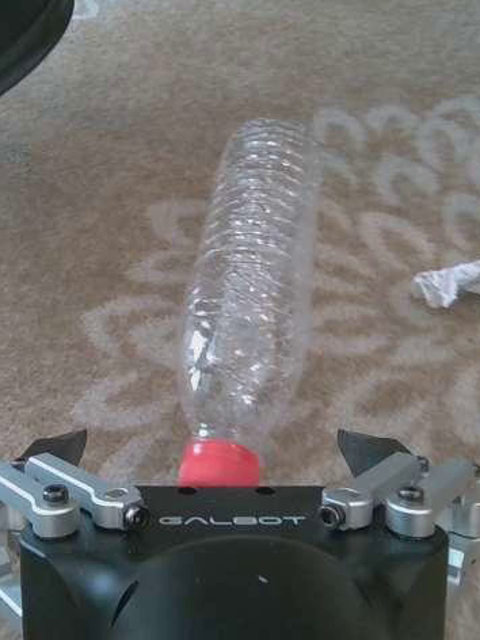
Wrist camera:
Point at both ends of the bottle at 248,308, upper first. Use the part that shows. 278,120 and 218,492
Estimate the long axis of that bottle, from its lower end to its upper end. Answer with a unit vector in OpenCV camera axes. (0.14, -0.84, 0.52)
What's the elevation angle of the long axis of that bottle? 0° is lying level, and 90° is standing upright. 4°.
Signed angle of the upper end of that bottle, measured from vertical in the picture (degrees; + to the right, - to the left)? 9
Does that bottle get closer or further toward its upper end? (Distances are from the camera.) Further.
